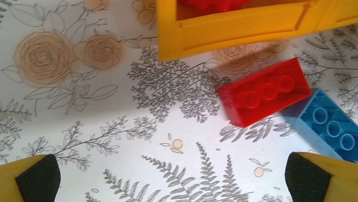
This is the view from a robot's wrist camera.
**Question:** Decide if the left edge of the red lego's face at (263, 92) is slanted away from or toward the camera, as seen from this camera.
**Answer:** Toward the camera.

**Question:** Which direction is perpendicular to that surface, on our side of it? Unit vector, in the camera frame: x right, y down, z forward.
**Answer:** [0.21, -0.05, -0.98]

